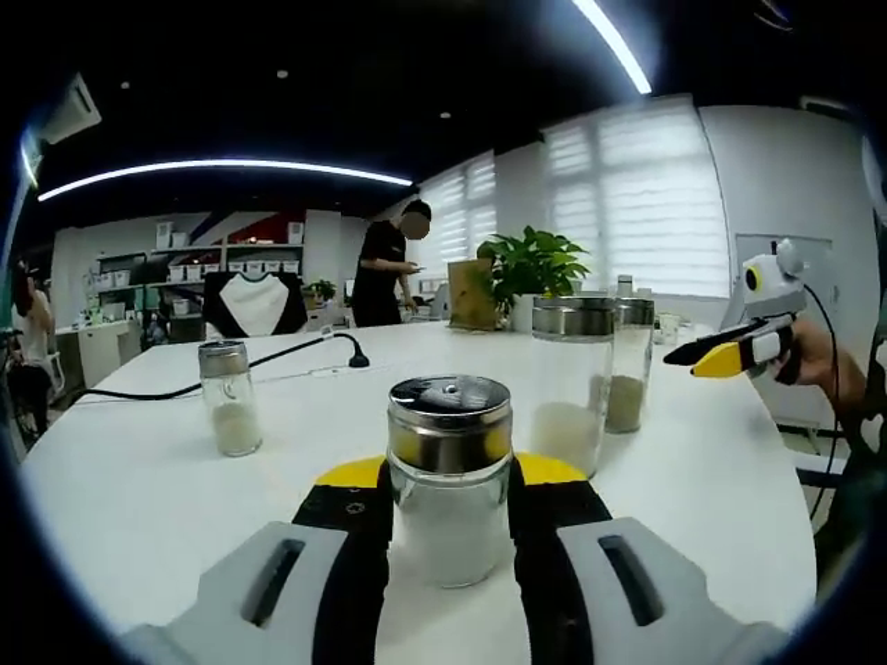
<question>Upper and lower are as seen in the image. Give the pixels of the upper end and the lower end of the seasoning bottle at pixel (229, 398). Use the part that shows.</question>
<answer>(221, 340) and (242, 454)</answer>
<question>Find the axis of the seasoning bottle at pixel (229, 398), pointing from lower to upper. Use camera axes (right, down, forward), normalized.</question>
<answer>(0.00, -0.99, -0.12)</answer>
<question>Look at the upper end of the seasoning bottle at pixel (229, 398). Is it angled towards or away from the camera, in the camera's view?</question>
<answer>Towards the camera</answer>
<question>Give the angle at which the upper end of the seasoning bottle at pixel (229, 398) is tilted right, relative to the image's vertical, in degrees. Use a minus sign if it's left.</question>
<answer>-10</answer>
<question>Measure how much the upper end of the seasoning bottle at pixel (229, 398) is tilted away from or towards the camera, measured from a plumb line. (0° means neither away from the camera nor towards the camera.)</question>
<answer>0°</answer>
